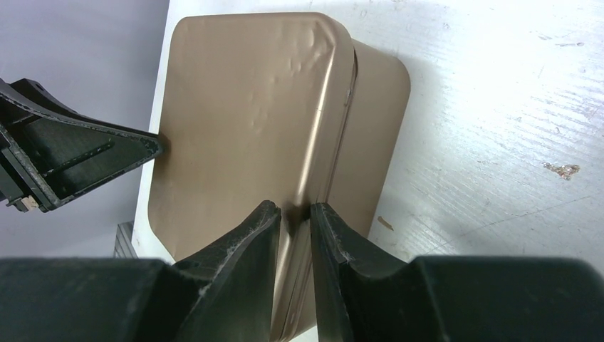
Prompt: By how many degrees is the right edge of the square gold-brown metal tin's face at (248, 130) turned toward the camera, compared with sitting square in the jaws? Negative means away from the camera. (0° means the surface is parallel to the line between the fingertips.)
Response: 46

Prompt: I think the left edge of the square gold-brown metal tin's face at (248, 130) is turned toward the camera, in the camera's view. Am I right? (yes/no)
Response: No

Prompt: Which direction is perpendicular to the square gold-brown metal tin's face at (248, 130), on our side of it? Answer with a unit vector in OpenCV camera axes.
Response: x=-0.71, y=0.01, z=-0.70

